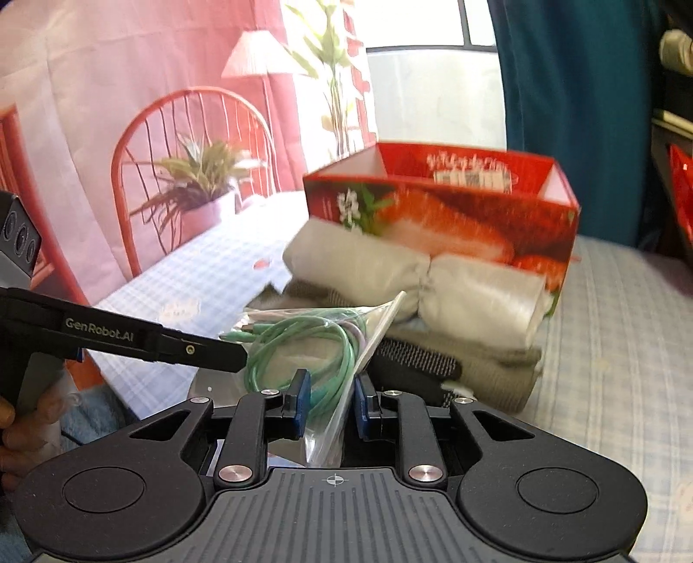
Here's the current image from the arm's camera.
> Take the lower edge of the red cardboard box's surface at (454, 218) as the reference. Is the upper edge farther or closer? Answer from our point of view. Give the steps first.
Normal (right, down, forward): x=-0.49, y=0.51, z=-0.71
Result: closer
